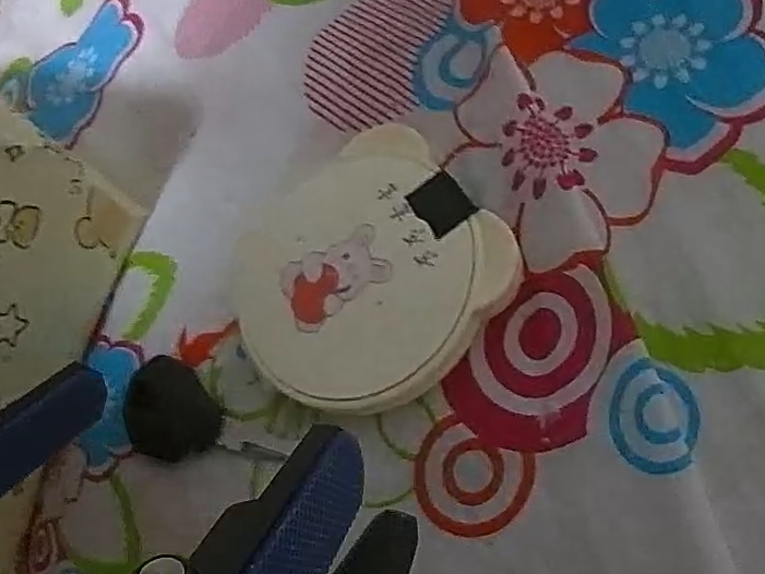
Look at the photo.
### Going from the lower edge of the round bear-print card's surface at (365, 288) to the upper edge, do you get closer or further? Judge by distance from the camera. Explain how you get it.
Normal (right, down, forward): x=-0.39, y=-0.35, z=-0.85
Result: Further.

